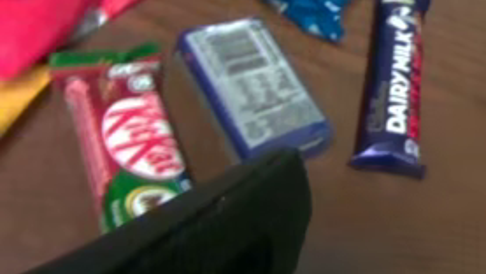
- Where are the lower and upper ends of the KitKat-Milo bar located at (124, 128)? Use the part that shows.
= (150, 213) and (99, 44)
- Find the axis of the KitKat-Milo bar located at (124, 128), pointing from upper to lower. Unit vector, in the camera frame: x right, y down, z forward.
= (0.34, 0.79, -0.52)
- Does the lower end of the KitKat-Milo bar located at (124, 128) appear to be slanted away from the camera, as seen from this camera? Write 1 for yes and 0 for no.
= 0
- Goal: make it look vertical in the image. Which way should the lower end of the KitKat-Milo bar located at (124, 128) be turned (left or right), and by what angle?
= turn it 17° left
